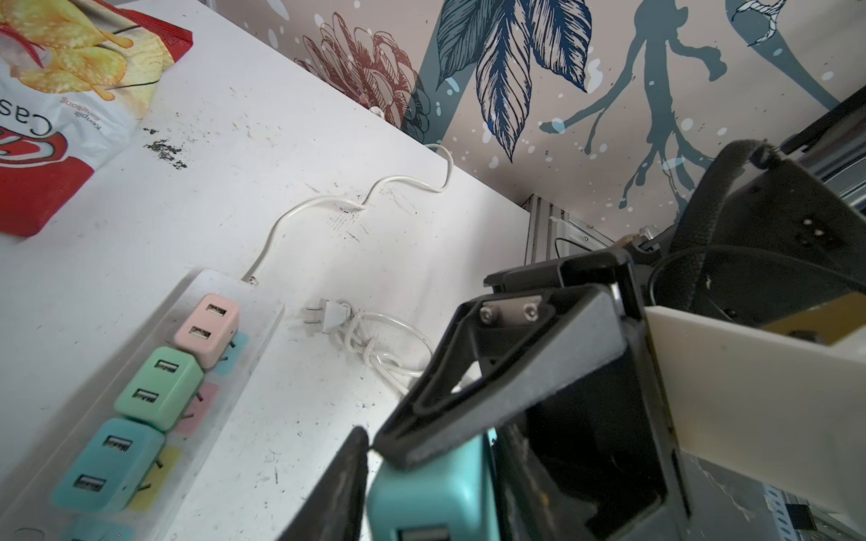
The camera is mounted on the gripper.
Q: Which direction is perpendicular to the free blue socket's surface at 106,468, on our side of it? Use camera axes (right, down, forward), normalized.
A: (0.49, -0.45, -0.75)
